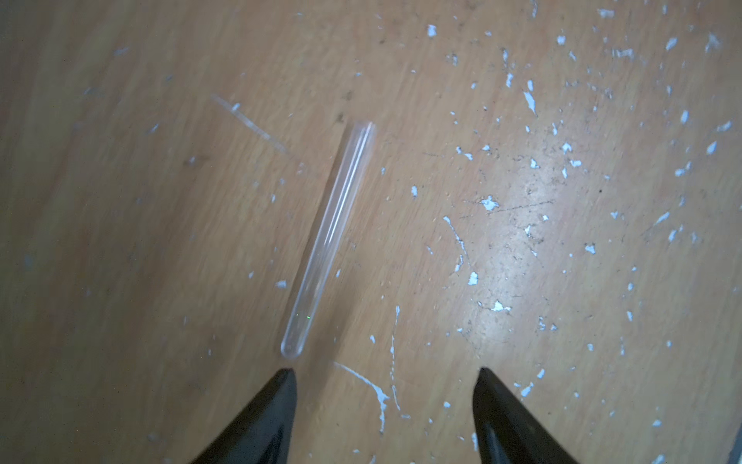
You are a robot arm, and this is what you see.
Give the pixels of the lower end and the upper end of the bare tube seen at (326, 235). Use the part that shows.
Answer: (287, 358) and (363, 118)
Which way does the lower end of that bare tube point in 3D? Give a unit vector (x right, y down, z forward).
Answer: x=-0.32, y=0.95, z=-0.01
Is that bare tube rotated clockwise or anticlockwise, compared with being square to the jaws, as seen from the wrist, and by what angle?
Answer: 21 degrees clockwise.
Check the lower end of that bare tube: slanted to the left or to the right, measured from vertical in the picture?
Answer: Left.
